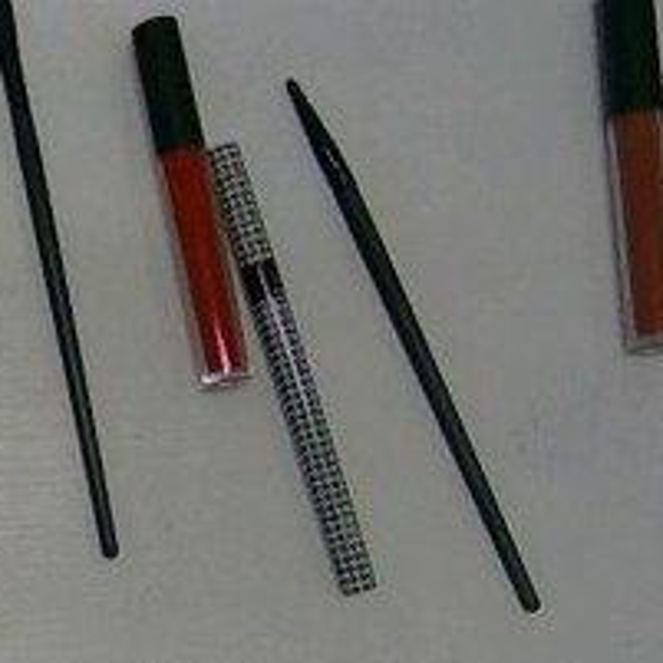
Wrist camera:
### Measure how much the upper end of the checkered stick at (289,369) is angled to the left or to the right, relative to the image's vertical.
left by 17 degrees

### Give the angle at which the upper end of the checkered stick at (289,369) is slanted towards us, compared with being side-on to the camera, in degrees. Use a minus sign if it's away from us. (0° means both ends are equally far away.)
-5

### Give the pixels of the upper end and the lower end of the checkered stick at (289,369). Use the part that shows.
(219,145) and (358,592)

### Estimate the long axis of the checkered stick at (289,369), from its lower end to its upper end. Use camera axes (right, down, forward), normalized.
x=-0.30, y=-0.95, z=0.11

